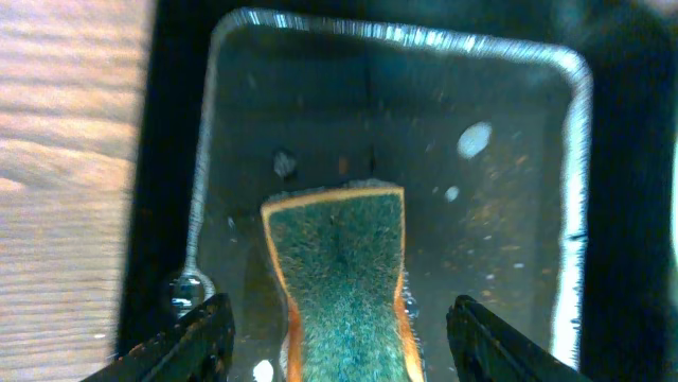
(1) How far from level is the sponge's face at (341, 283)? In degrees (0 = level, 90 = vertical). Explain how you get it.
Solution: Normal (right, down, forward): [0.05, -0.06, -1.00]
Up: [0.05, -0.04, -1.00]
Result: 1 degree.
